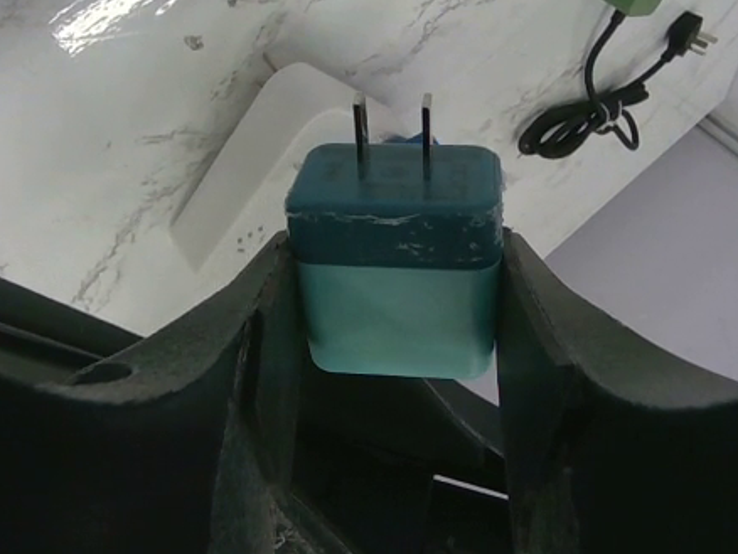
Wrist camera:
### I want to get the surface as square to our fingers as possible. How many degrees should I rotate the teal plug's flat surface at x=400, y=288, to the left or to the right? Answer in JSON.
{"turn": "right", "degrees": 7}

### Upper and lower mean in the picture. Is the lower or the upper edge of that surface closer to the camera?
Upper.

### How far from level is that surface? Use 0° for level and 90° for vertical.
49°.

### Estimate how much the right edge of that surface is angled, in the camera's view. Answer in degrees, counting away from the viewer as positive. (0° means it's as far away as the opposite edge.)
-9

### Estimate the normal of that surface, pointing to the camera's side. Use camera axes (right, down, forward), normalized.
x=-0.16, y=0.65, z=-0.75

